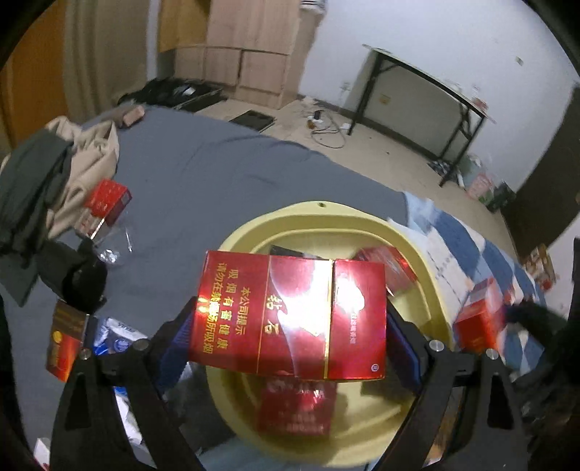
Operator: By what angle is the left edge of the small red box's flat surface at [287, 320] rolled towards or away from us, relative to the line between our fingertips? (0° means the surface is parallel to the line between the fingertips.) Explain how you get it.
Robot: Normal (right, down, forward): (0.00, -0.50, -0.87)
Line between the fingertips: (1.00, 0.01, 0.04)
Result: 2 degrees away from us.
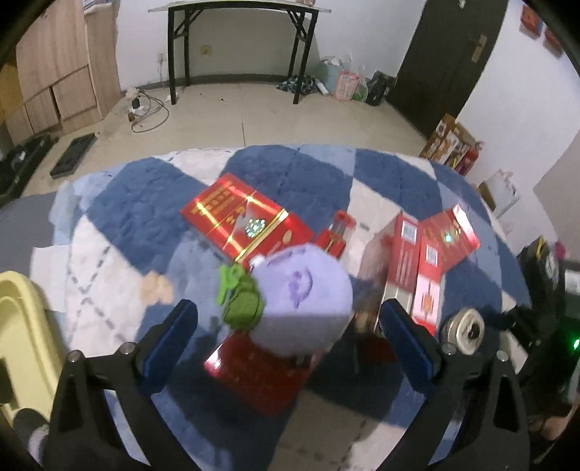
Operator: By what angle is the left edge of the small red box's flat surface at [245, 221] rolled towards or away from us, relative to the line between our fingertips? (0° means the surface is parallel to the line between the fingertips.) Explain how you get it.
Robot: Normal (right, down, forward): (0.21, -0.51, -0.83)
Line between the fingertips: (1.00, 0.01, 0.04)
Result: 10 degrees towards us.
